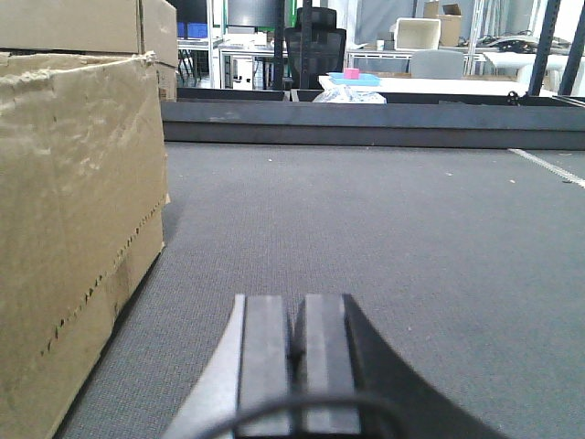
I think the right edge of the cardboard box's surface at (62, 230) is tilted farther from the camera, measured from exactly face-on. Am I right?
yes
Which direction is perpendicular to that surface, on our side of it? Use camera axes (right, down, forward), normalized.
[1.00, 0.06, 0.02]
